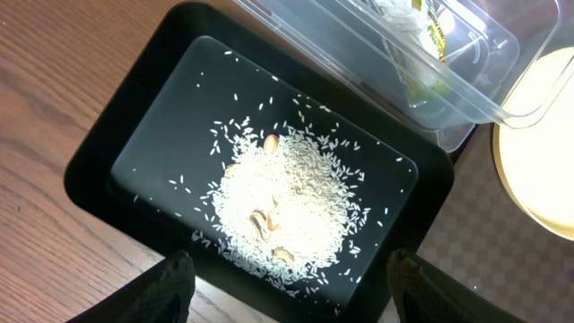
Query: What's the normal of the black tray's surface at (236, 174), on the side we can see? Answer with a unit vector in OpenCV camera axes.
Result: (0.06, -0.04, -1.00)
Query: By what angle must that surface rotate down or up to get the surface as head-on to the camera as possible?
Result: 0 deg
